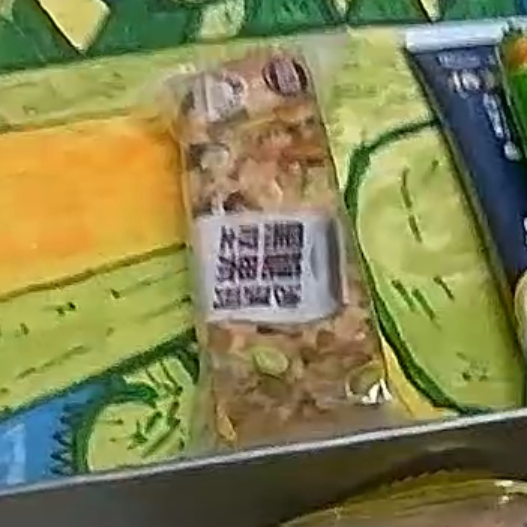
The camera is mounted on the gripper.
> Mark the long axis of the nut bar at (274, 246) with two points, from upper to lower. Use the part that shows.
(237, 56) and (312, 437)
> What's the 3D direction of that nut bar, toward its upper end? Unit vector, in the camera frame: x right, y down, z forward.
(-0.13, -0.68, 0.73)
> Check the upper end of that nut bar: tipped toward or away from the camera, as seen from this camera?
Away.
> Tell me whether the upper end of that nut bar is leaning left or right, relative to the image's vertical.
Left.
